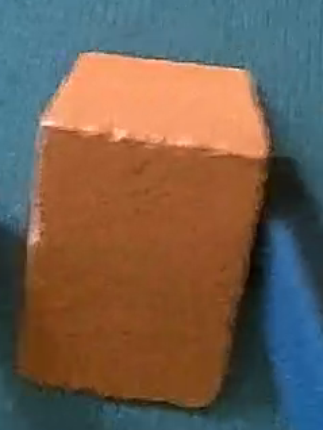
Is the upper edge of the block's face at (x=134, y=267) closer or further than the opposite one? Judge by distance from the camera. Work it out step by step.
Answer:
Normal (right, down, forward): [-0.04, 0.34, -0.94]
Result: Closer.
